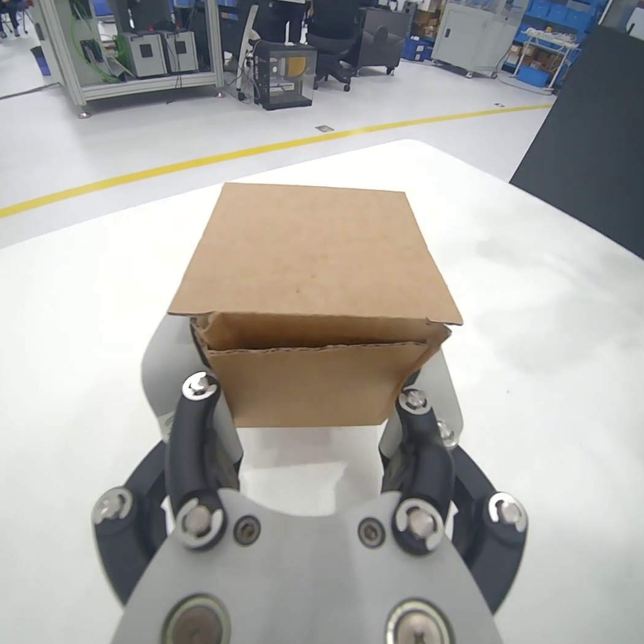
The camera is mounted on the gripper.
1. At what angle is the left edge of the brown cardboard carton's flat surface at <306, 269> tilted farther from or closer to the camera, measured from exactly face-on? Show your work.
Normal (right, down, forward): x=0.08, y=-0.65, z=-0.76
Result: closer by 4 degrees
